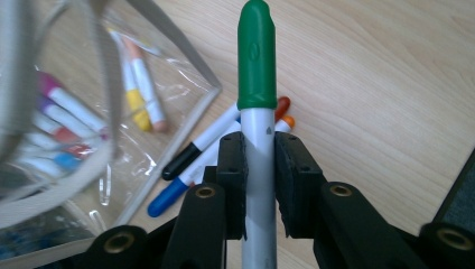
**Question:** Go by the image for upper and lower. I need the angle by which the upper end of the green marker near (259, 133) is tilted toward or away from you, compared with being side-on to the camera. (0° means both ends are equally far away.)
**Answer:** Away by 5°.

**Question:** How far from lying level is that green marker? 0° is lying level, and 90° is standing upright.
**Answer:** 8°.

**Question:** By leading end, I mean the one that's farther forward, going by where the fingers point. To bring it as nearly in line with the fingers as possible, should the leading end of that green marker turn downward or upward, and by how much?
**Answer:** Turn it down by 68°.

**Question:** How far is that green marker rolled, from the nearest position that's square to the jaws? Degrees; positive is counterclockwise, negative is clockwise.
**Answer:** 1

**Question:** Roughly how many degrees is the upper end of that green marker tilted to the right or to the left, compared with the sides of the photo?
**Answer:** Left by 1°.

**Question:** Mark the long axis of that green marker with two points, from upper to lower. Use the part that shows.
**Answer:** (256, 0) and (262, 267)

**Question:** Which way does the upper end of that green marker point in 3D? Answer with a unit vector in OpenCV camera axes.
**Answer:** [-0.02, -1.00, 0.07]

